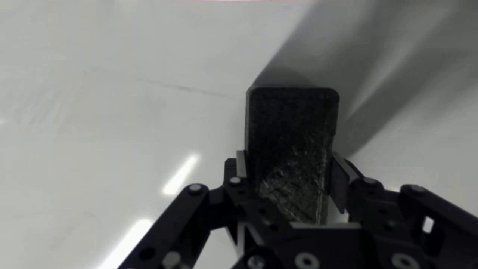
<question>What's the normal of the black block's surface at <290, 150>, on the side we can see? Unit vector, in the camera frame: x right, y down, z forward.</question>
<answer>(0.00, 0.23, -0.97)</answer>
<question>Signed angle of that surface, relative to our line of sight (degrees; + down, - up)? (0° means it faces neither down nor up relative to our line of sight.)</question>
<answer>17</answer>
